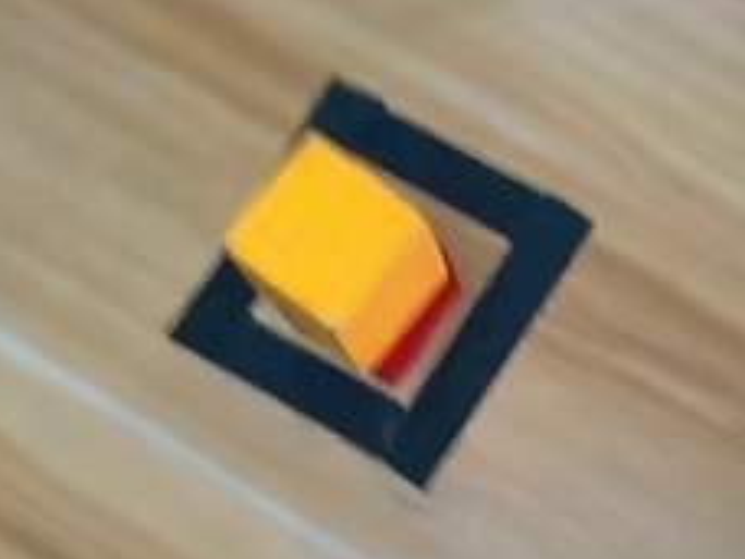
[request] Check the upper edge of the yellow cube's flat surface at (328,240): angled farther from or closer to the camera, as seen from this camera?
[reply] Farther from the camera
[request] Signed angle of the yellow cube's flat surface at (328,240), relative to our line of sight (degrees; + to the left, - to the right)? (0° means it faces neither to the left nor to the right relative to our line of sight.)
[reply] 15
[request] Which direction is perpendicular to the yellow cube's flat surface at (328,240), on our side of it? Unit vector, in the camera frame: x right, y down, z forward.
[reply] x=-0.22, y=-0.34, z=-0.92
